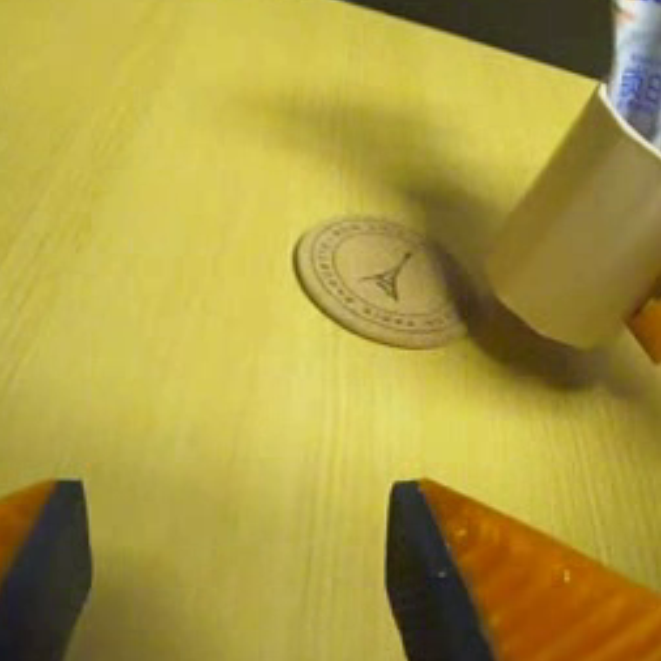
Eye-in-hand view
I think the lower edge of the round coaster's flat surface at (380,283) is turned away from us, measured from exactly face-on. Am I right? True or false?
False

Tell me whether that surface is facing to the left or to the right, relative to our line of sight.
Right

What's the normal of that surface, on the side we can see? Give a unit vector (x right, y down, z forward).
[0.35, -0.63, -0.69]

